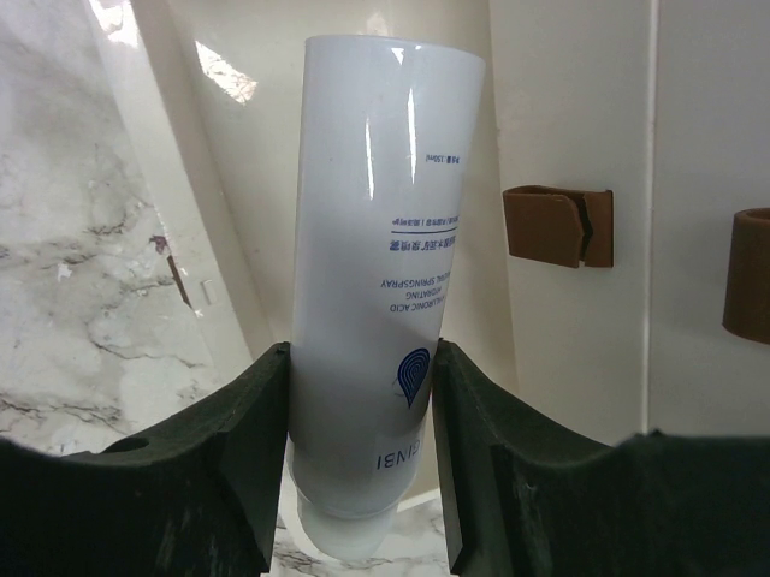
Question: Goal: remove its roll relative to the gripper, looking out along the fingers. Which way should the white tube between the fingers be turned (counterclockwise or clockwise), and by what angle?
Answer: turn it 8 degrees counterclockwise

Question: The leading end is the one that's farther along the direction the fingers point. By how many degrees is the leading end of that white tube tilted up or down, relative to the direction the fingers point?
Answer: 62 degrees up

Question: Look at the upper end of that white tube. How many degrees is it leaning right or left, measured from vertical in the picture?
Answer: 6 degrees right

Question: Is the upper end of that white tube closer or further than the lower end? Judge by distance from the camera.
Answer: closer

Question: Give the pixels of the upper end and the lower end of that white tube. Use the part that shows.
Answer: <398, 38> and <344, 558>

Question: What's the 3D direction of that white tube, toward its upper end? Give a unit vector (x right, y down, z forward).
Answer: [0.11, -0.93, -0.36]

